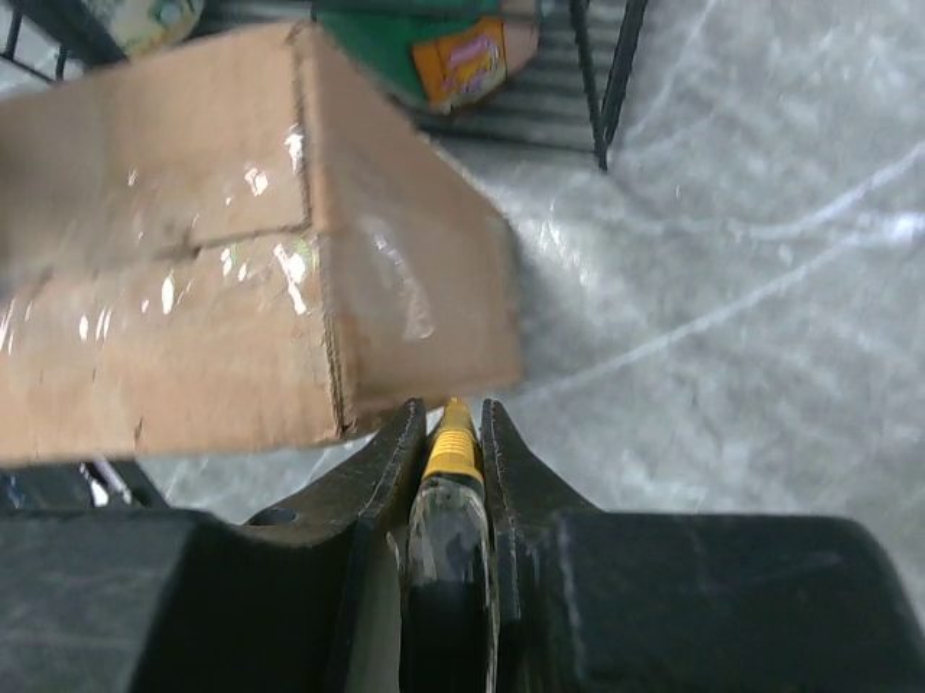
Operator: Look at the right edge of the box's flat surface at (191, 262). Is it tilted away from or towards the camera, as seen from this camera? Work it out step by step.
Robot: Normal (right, down, forward): (-0.28, -0.01, -0.96)
Result: Towards
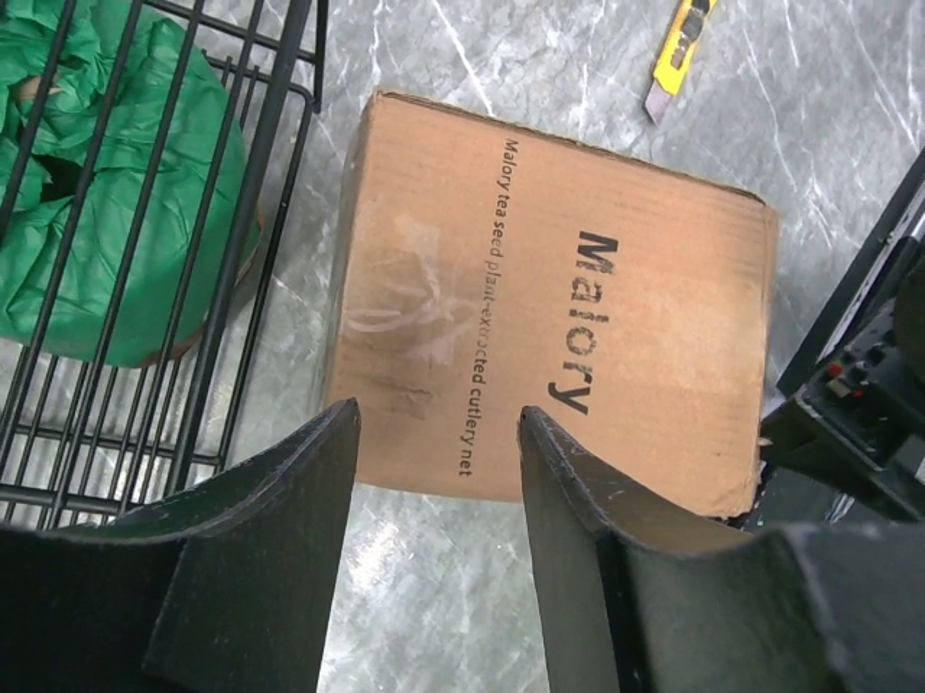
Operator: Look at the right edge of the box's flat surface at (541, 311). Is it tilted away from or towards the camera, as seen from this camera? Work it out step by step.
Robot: Normal (right, down, forward): (0.30, -0.07, -0.95)
Result: Away
